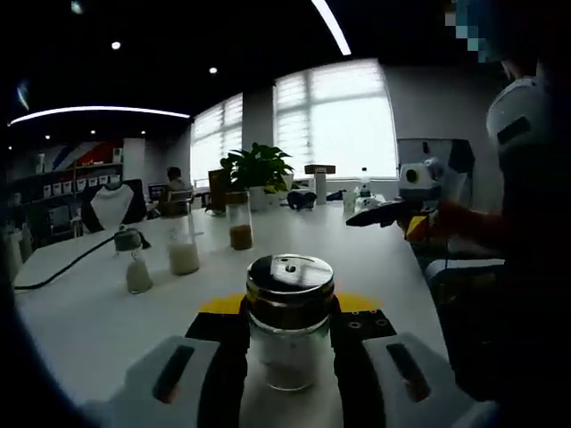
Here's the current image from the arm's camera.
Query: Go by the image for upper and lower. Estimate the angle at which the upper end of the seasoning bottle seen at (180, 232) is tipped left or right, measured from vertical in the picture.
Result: Left by 7 deg.
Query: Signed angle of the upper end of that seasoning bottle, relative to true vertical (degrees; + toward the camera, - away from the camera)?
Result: 0
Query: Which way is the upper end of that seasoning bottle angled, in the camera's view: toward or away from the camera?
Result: Toward the camera.
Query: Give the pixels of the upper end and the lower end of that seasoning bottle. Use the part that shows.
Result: (177, 190) and (187, 274)
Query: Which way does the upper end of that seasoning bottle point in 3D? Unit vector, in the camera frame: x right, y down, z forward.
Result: x=-0.02, y=-0.99, z=-0.13
